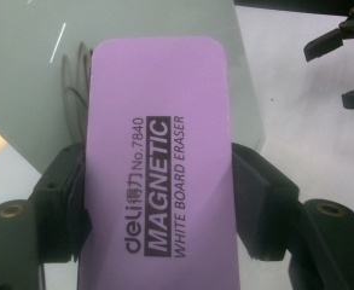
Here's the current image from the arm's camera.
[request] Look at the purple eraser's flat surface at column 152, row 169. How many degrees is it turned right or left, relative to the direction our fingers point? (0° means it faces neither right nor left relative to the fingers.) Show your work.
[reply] Normal (right, down, forward): (0.12, -0.15, -0.98)
Fingers: (-0.17, -0.30, 0.94)
Result: left by 3 degrees
